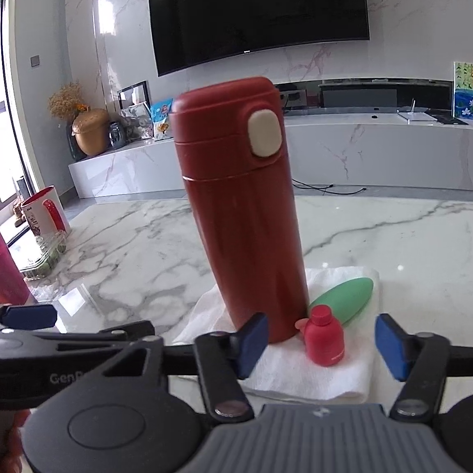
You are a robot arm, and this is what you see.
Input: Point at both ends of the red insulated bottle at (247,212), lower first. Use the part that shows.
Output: (281,341) and (221,83)
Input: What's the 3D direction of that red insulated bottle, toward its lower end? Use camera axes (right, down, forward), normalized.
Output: [0.24, 0.82, 0.52]
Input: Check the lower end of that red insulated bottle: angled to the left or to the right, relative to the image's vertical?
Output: To the right.
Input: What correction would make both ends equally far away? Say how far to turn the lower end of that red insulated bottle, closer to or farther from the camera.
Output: Turn it 34° closer to the camera.
